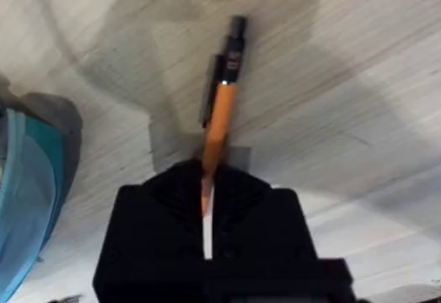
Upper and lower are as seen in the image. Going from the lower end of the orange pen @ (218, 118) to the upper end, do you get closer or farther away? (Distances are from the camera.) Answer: Closer.
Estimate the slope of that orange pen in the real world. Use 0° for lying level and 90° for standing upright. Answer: 5 deg.
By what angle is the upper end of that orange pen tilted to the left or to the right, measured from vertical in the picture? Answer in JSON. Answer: {"direction": "right", "degrees": 11}
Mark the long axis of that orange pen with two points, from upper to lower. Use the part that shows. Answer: (238, 15) and (200, 214)
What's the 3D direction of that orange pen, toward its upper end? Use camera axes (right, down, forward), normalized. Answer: x=0.17, y=-0.85, z=-0.49
